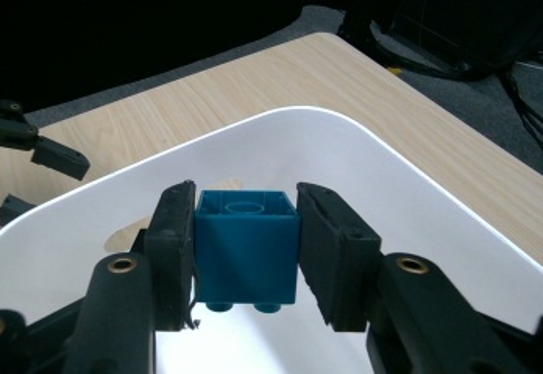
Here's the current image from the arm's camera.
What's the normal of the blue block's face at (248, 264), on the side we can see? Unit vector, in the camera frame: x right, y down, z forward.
x=0.15, y=0.18, z=-0.97

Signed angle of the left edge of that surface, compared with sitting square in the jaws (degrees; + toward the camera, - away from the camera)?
-1

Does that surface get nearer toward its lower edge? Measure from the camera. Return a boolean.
false

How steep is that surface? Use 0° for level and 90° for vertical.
47°

